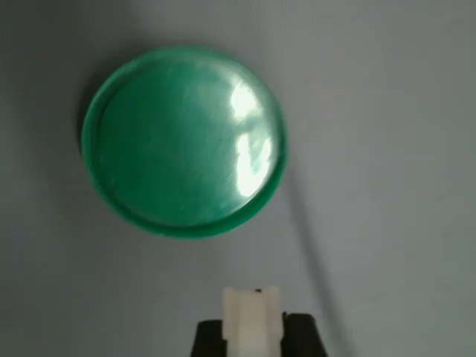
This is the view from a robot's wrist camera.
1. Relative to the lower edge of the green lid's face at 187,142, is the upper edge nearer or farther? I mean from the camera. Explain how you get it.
Normal (right, down, forward): x=0.08, y=0.35, z=-0.93
Result: nearer
